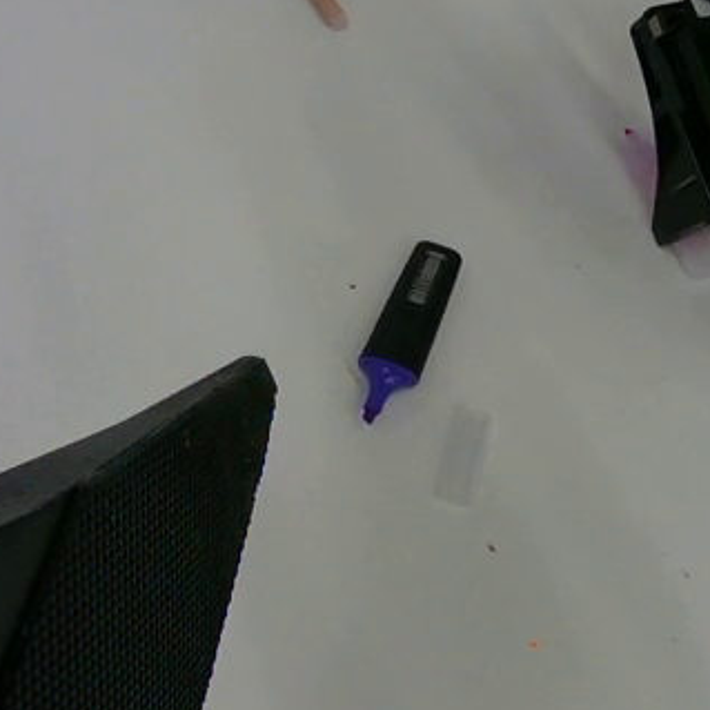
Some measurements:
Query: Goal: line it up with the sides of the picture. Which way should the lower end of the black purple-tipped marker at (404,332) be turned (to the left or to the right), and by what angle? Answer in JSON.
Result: {"turn": "right", "degrees": 24}
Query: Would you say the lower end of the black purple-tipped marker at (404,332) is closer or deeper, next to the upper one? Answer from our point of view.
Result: Closer
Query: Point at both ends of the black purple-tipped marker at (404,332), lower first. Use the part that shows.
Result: (365,421) and (442,245)
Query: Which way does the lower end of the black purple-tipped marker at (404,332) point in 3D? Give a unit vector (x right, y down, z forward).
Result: (-0.37, 0.80, -0.48)
